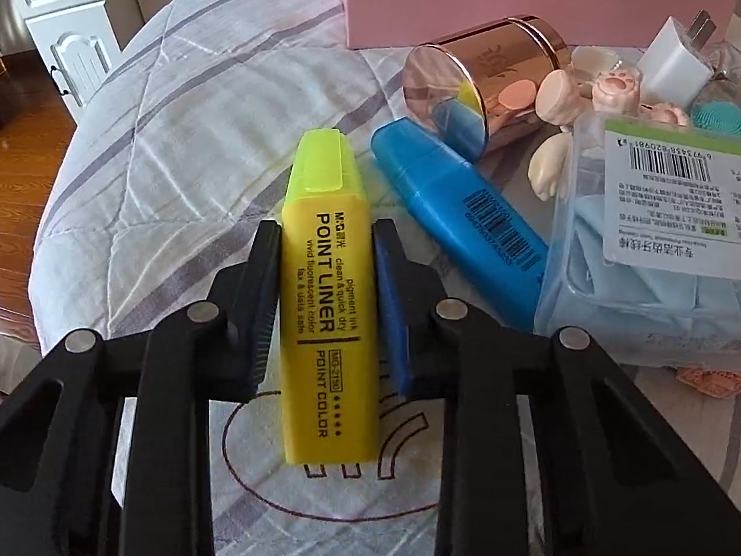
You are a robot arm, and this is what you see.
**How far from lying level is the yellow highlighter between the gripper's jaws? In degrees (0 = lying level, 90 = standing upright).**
10°

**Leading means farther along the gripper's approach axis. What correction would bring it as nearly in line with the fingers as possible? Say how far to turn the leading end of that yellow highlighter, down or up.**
turn it 38° down

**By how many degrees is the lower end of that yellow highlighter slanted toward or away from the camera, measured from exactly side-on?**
16° toward

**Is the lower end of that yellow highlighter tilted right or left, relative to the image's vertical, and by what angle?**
2° right

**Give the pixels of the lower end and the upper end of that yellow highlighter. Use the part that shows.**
<334, 464> and <321, 129>

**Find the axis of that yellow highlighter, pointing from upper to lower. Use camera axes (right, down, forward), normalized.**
x=0.08, y=0.96, z=-0.27

